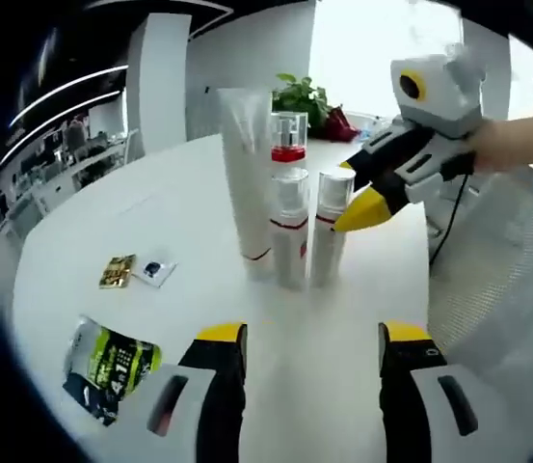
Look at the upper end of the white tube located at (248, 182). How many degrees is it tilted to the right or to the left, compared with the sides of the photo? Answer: To the left by 4 degrees
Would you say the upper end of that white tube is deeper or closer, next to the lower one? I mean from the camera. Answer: Closer
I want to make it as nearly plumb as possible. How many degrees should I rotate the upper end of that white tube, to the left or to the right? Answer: Turn it to the right by 1 degree
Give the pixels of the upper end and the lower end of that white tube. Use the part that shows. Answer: (246, 86) and (260, 277)
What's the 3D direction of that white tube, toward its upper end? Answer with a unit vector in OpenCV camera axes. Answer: x=-0.08, y=-0.85, z=-0.52
